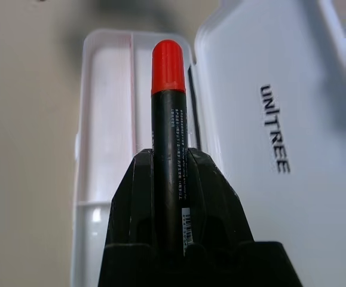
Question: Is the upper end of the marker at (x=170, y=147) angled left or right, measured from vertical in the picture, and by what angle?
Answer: 1 degree left

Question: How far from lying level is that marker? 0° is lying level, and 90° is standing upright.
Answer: 2 degrees

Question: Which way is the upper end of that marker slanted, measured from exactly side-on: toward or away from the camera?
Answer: Away from the camera

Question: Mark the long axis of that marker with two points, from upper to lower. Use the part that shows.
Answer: (x=168, y=40) and (x=173, y=257)

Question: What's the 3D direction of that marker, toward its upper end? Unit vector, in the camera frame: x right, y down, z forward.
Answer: [-0.03, -0.96, 0.28]

